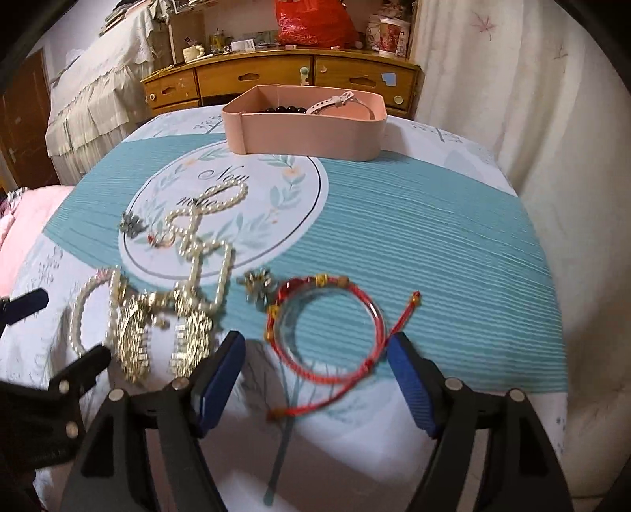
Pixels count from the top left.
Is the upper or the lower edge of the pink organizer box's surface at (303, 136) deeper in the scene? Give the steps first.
Normal (right, down, forward): x=-0.15, y=0.81, z=-0.57
Result: The lower edge.

